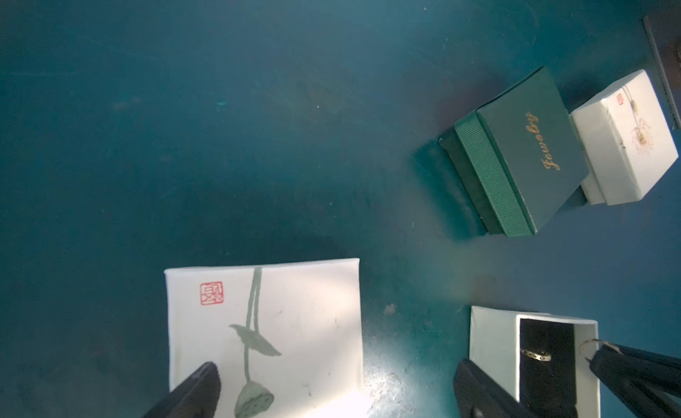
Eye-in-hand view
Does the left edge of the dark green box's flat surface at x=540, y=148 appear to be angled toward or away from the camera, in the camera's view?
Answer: Toward.
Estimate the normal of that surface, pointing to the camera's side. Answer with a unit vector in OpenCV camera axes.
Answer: x=0.34, y=-0.14, z=-0.93
